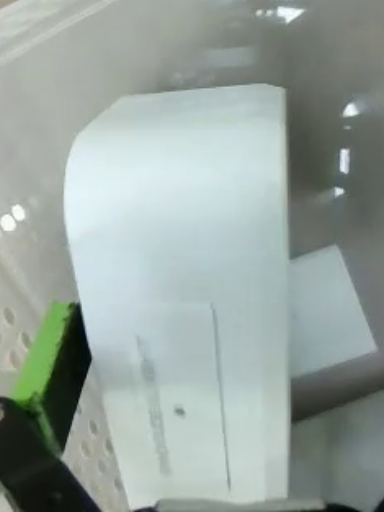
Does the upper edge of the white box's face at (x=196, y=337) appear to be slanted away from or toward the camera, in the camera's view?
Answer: toward the camera
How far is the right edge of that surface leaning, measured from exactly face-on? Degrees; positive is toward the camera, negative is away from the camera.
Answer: 6
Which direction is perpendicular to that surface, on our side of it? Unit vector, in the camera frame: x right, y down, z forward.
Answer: [-0.09, 0.45, -0.89]
